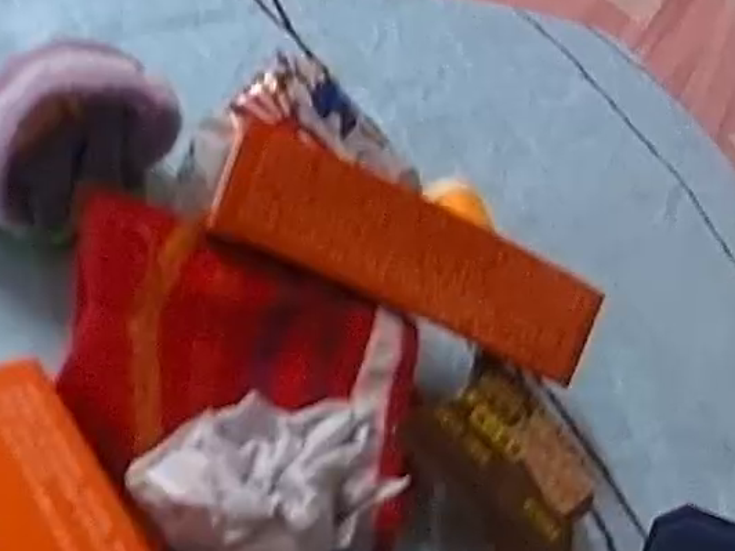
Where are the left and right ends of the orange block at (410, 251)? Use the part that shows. (225, 169) and (587, 344)
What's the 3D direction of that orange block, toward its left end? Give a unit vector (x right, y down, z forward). [-0.88, -0.38, -0.29]
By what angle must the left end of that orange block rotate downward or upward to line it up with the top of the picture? turn it 26° down
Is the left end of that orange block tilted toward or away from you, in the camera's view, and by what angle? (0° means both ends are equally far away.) 20° toward
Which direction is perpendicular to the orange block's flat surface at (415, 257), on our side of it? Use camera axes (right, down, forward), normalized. [0.29, 0.06, -0.96]
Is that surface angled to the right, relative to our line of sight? yep
